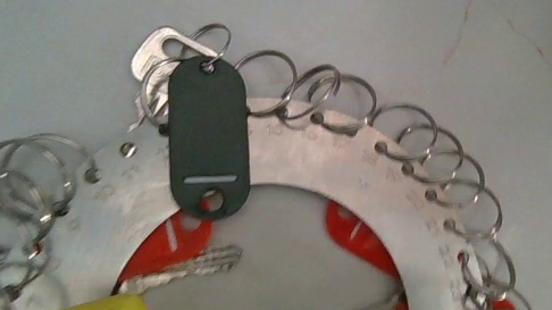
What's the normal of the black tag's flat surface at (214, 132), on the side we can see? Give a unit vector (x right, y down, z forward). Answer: (0.19, -0.16, -0.97)
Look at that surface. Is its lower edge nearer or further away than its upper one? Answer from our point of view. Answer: Nearer
